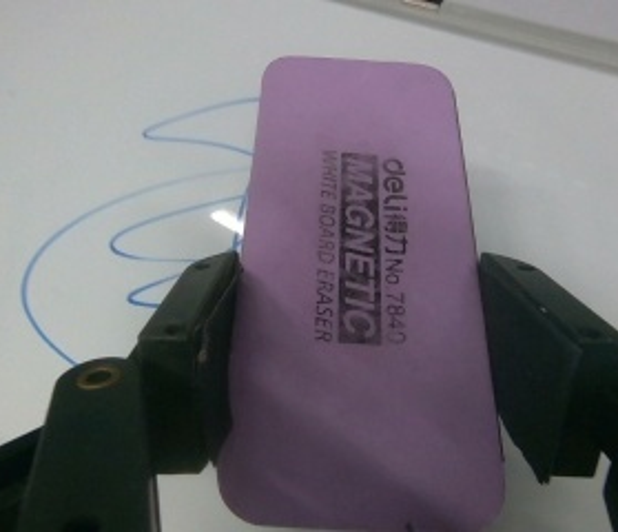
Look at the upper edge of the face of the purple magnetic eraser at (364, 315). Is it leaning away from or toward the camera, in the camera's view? Away
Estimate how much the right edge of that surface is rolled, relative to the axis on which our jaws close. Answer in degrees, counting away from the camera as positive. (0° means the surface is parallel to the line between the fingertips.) 0
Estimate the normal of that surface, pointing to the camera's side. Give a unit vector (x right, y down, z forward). [0.01, -0.40, -0.92]
